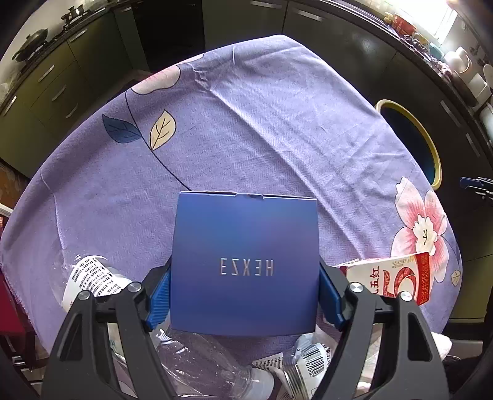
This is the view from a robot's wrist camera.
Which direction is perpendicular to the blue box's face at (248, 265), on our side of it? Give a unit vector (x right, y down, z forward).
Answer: x=0.06, y=-0.32, z=-0.95
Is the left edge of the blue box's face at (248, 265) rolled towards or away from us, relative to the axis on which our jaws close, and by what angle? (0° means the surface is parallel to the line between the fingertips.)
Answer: Towards us by 2°.
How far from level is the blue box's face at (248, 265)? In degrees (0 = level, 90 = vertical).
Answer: 0°.
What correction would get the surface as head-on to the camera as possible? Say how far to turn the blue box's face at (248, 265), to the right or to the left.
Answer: Turn it to the left by 4°.
